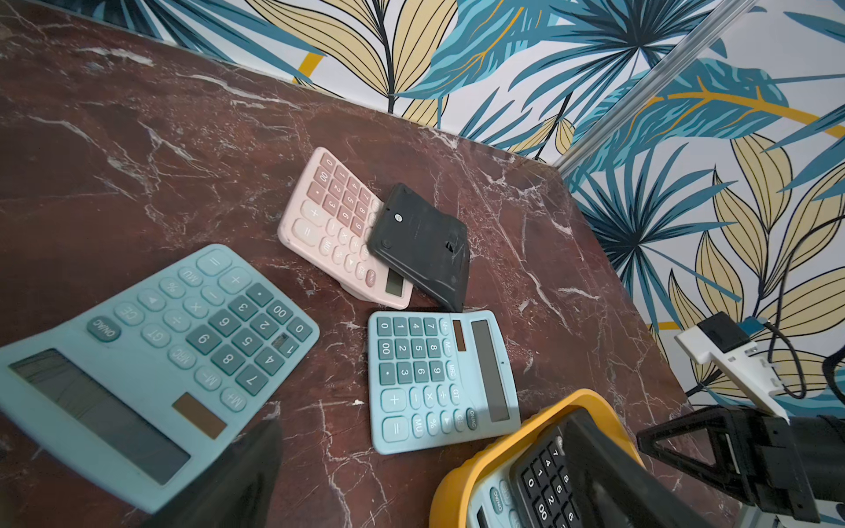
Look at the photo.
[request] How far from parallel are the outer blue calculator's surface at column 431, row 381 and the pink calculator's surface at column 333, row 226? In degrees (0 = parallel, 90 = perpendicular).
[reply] 29 deg.
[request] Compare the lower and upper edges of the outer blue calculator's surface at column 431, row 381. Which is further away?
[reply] Upper.
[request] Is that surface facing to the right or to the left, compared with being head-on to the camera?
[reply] Right.
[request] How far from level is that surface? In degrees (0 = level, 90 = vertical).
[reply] 8 deg.
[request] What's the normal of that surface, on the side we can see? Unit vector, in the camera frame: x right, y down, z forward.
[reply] x=0.37, y=-0.50, z=-0.78
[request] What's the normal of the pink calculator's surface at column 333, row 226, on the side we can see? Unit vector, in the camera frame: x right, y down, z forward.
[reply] x=0.78, y=-0.31, z=-0.55
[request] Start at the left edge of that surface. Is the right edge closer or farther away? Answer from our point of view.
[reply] Farther away.
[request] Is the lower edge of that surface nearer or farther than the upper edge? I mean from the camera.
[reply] Nearer.
